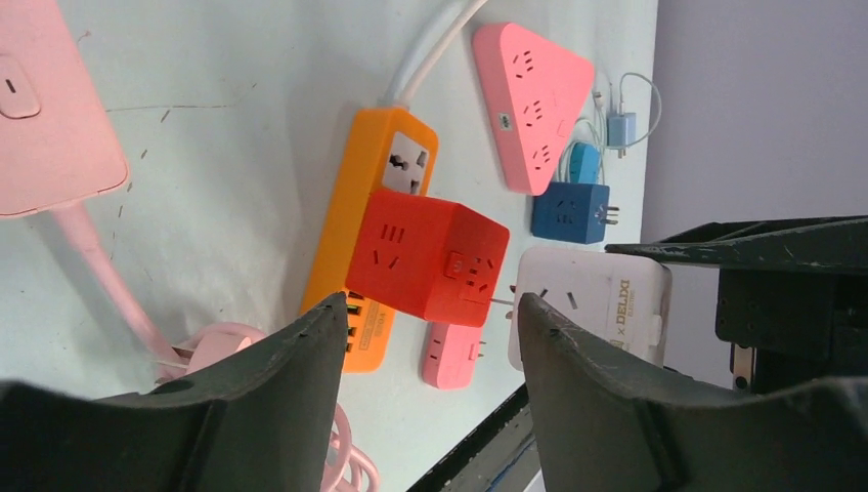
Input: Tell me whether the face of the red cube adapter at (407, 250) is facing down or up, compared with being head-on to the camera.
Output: up
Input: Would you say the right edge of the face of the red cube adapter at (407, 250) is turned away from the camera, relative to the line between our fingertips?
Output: no
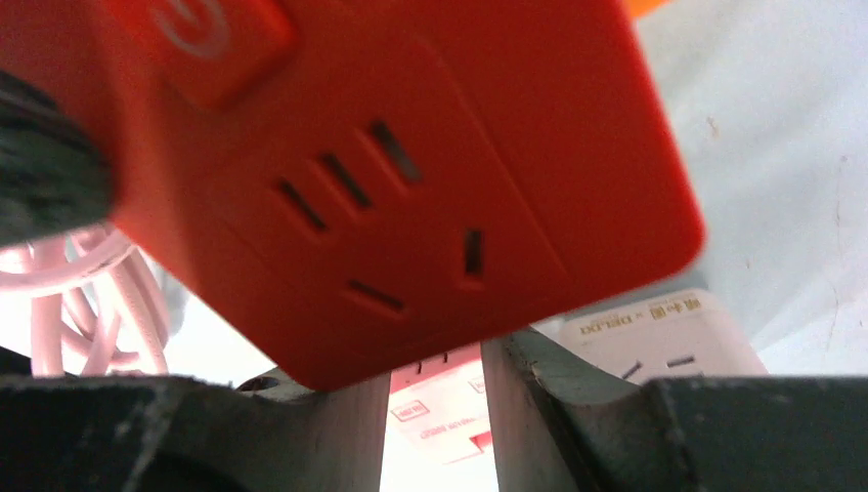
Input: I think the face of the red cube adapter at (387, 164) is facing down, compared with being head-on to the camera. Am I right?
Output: yes
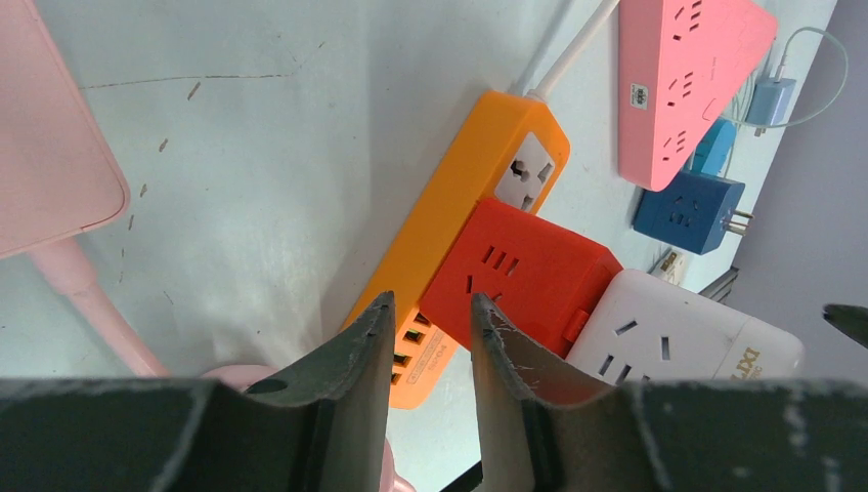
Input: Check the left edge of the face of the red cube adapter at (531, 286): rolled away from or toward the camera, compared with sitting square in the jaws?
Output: away
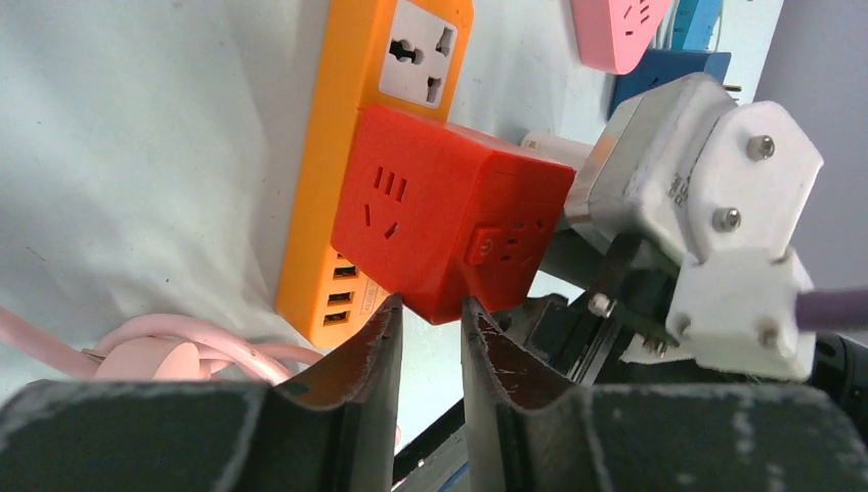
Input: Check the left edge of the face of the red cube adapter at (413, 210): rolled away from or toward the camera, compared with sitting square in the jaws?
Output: away
